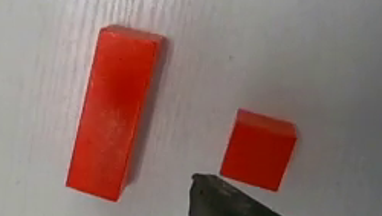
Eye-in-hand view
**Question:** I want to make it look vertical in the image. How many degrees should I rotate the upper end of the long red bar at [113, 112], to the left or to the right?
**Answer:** Turn it left by 14°.

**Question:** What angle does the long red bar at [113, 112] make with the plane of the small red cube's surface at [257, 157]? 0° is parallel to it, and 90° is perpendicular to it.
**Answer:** 0°.

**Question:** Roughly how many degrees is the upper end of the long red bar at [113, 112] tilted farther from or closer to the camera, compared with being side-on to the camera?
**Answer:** Closer by 14°.

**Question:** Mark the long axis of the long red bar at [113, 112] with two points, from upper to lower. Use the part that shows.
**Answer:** [133, 28] and [92, 196]

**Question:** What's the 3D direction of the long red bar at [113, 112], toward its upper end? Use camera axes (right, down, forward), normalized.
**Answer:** (0.26, -0.94, -0.21)

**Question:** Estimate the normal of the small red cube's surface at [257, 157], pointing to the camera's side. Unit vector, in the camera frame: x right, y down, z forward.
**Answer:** (-0.11, 0.19, -0.98)

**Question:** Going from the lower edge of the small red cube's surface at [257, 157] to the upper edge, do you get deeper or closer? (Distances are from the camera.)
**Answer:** Closer.

